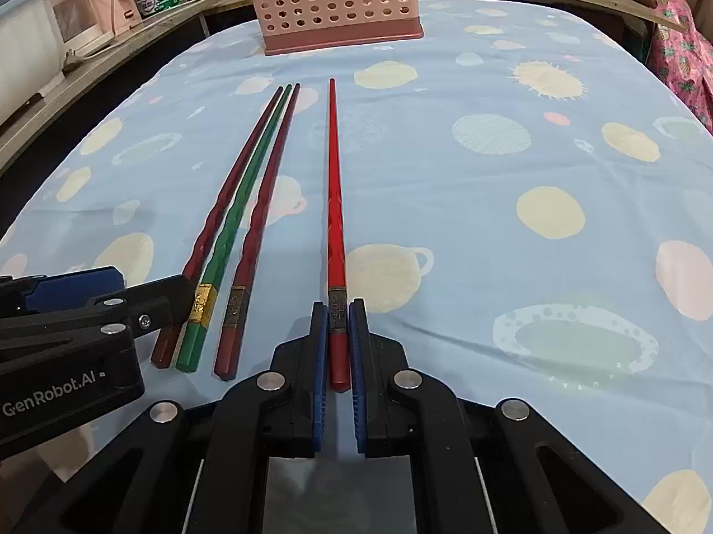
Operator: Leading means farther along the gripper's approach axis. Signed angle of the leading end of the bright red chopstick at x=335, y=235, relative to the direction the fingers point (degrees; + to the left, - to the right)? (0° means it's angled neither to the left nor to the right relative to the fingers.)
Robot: 2
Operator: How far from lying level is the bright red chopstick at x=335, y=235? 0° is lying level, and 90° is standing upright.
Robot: 2°
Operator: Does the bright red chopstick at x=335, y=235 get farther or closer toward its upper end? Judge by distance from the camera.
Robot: farther
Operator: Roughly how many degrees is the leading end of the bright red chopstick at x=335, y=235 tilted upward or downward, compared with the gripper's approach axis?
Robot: 31° up
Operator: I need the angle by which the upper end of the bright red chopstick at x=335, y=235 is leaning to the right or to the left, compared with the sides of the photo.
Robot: 1° left
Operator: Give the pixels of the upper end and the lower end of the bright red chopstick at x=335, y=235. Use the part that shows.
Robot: x=331, y=78 and x=339, y=391
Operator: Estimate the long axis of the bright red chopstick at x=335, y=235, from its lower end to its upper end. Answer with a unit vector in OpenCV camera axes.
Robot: (-0.06, -0.79, 0.61)
